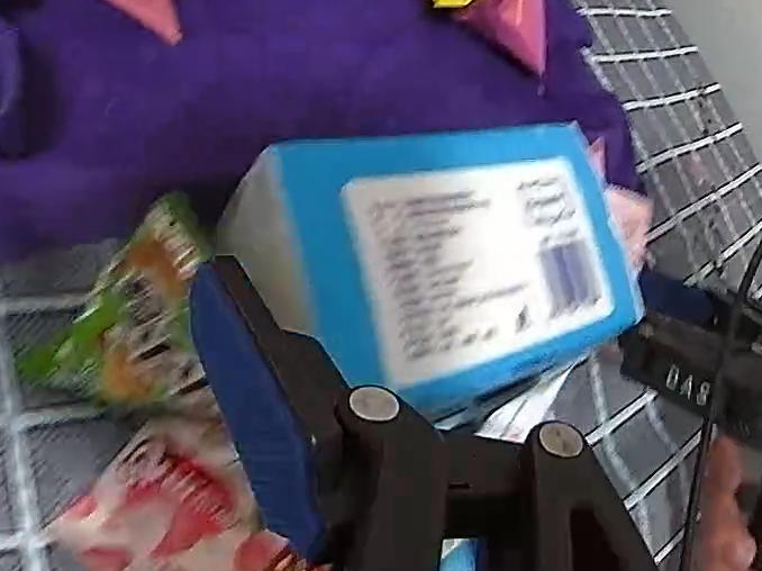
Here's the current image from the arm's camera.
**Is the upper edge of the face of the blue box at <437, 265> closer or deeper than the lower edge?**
Deeper

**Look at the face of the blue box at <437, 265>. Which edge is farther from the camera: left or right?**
Right

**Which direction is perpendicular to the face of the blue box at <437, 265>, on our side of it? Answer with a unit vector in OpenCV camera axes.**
[0.53, -0.31, -0.79]

